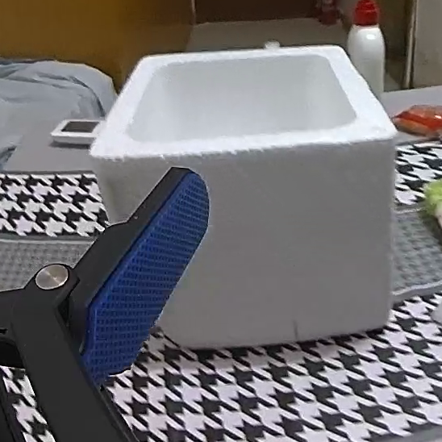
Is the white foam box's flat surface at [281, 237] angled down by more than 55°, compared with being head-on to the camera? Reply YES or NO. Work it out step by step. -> Normal (right, down, forward): (-0.02, 0.59, -0.81)
Result: NO
